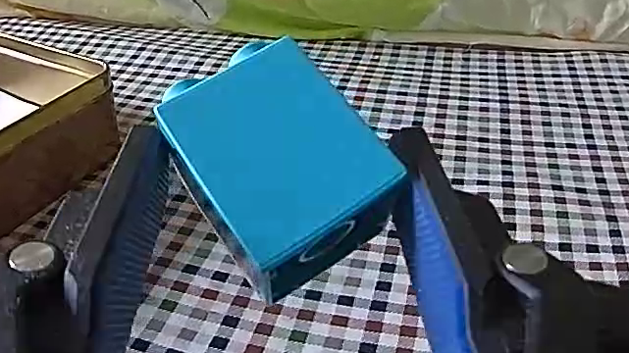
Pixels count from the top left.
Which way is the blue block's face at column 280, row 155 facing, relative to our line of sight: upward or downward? Upward.
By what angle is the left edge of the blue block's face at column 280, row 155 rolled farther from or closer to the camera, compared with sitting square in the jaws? 1 deg farther from the camera.
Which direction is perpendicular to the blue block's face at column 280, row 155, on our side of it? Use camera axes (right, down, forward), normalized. (0.04, -0.39, -0.92)
